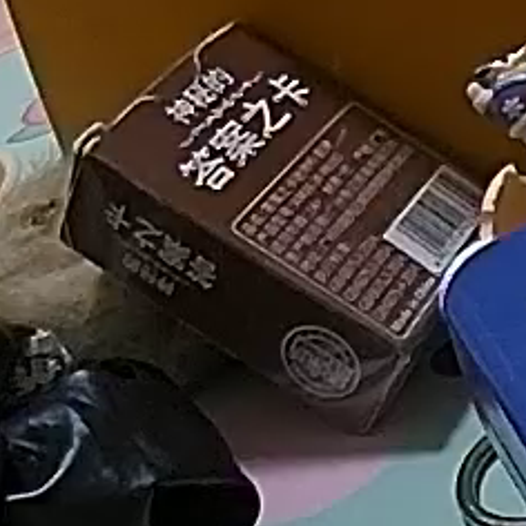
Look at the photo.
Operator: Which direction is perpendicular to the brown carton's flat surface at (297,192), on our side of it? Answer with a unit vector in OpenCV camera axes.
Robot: x=0.20, y=-0.59, z=-0.78
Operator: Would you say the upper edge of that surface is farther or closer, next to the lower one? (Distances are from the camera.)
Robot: farther
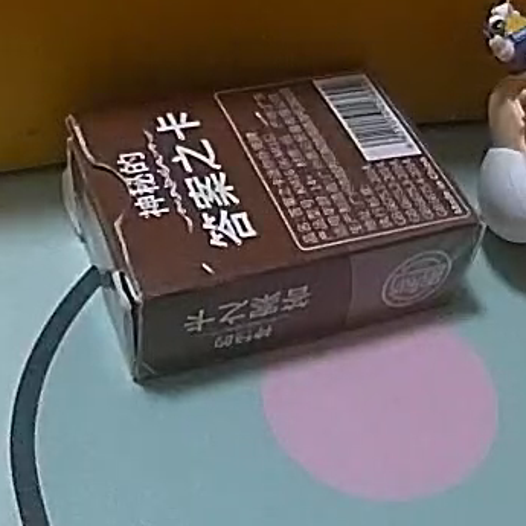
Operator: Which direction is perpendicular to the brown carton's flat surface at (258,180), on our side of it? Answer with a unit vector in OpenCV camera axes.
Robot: x=0.14, y=-0.62, z=-0.77
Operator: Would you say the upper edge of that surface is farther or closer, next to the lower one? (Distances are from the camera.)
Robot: farther
